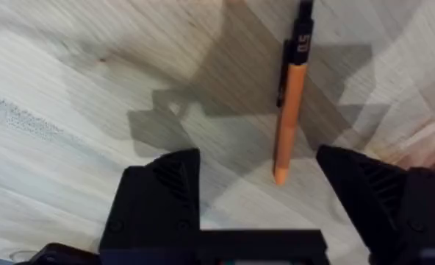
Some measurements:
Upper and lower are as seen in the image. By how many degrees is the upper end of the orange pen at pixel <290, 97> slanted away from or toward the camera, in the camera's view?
toward by 38 degrees

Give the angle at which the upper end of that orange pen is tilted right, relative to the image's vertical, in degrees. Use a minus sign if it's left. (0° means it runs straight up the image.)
7

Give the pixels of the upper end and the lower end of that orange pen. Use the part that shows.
<303, 0> and <279, 184>

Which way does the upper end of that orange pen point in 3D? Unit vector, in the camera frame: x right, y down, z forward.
[-0.08, -0.74, -0.66]

